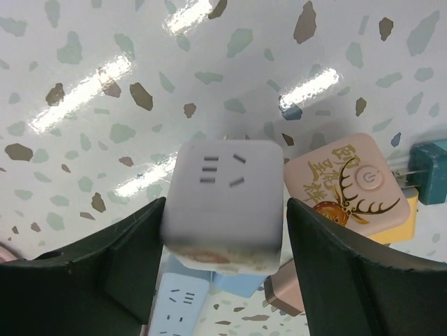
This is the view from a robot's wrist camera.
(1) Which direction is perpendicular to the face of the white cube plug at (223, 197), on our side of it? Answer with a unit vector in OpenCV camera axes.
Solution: x=-0.09, y=-0.55, z=-0.83
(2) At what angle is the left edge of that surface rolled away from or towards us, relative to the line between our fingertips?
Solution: Away by 4°
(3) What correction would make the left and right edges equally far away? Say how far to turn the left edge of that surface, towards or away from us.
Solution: Turn it towards us by 6°
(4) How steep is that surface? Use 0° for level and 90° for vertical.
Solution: 62°
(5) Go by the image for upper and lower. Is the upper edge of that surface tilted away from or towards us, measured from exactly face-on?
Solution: Away
